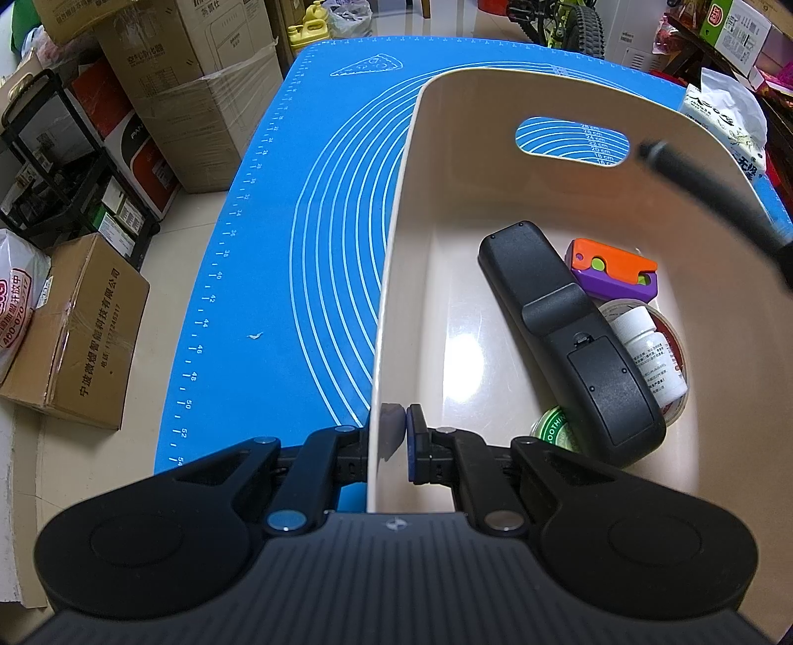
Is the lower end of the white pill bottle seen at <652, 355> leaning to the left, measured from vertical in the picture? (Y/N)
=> N
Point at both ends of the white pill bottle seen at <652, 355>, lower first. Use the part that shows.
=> <676, 400> and <625, 311>
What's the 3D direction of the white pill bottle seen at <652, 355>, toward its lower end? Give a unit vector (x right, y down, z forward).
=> [0.35, 0.82, -0.45]
